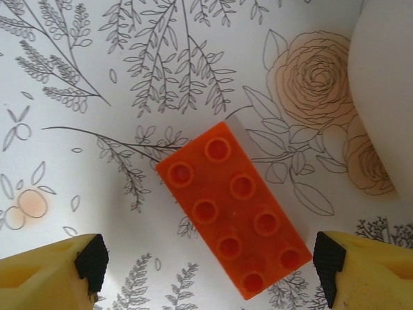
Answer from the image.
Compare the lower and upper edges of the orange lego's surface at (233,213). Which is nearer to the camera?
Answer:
upper
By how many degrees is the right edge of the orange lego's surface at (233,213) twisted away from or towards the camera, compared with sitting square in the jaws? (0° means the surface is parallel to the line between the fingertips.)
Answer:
2° away
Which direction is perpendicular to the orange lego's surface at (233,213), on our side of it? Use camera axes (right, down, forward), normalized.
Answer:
[0.03, 0.09, -1.00]
